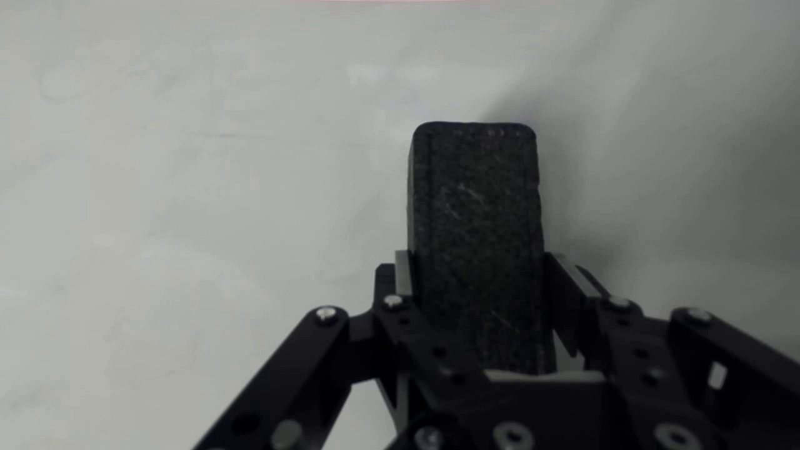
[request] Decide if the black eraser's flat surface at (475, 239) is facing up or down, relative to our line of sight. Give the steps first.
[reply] Normal (right, down, forward): x=0.06, y=-0.28, z=-0.96
Result: up
